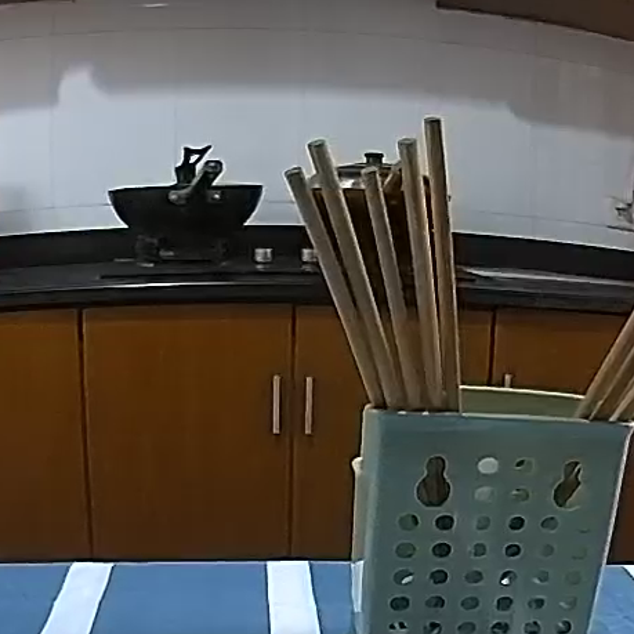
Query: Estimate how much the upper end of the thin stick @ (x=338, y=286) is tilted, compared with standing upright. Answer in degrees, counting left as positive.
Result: 21
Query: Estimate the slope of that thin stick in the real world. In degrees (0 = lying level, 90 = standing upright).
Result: 61°
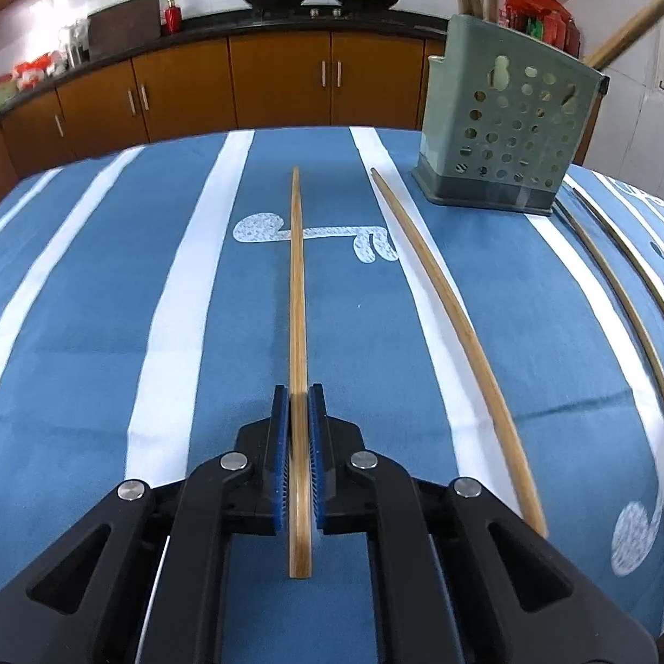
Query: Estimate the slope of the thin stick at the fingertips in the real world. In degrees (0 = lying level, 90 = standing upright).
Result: 1°
